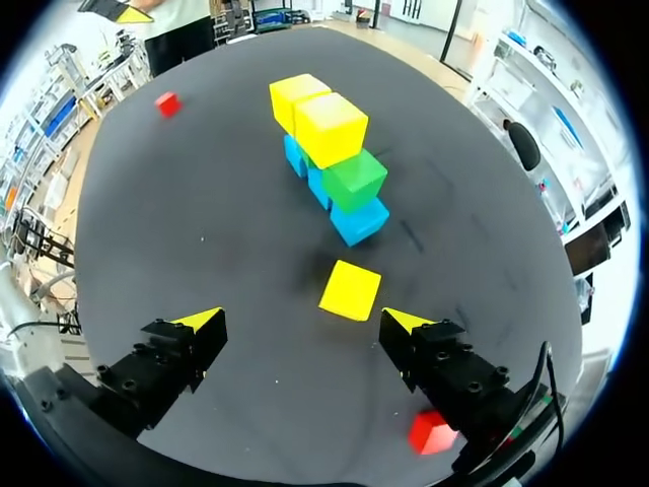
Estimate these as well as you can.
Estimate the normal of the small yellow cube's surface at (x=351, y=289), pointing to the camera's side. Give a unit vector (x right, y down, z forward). (0.05, -0.30, -0.95)
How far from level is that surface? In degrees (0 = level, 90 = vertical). 2°
